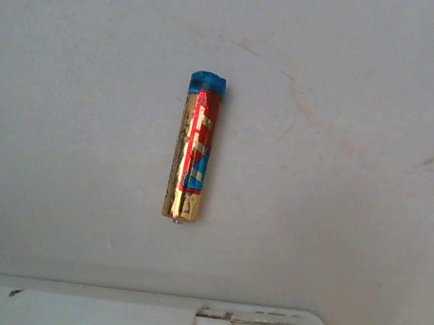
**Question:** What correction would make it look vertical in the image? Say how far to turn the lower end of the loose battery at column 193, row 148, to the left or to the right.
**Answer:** turn it 11° right

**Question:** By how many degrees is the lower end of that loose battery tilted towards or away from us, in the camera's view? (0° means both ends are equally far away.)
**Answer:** 5° towards

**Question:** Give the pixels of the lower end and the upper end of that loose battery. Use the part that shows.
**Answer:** column 179, row 221 and column 209, row 71

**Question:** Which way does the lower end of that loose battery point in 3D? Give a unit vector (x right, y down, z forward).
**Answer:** x=-0.21, y=0.98, z=-0.07

